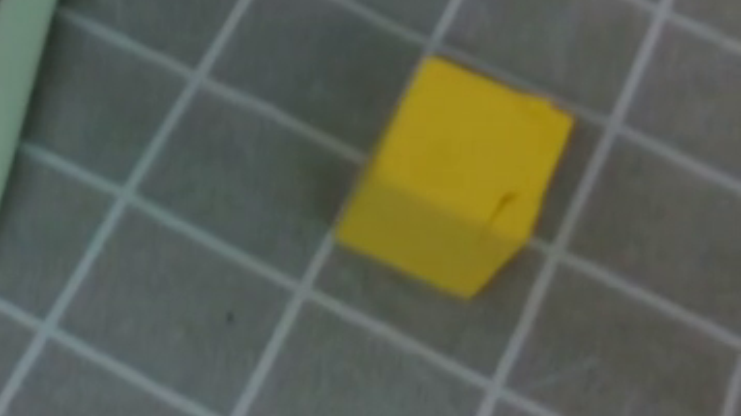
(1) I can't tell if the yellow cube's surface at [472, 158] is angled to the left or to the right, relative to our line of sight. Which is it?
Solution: To the right.
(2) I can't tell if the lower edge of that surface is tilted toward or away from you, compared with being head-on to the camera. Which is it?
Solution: Toward me.
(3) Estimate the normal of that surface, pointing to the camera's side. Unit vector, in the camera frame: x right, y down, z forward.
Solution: x=0.27, y=-0.40, z=-0.87
